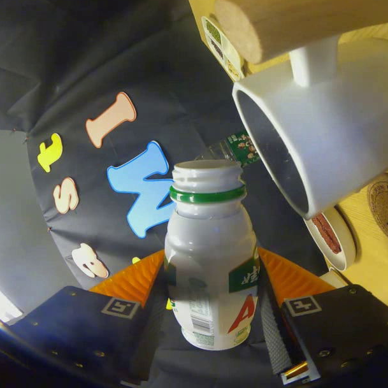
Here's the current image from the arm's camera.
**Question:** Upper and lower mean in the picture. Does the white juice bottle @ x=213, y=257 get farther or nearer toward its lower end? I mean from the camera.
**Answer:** farther

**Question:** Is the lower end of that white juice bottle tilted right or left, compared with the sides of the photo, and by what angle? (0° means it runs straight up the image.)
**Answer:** right by 5°

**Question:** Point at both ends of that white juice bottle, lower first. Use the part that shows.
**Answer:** x=222, y=349 and x=206, y=159

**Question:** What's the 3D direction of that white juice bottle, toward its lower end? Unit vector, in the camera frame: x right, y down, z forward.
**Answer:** (0.06, 0.99, 0.11)

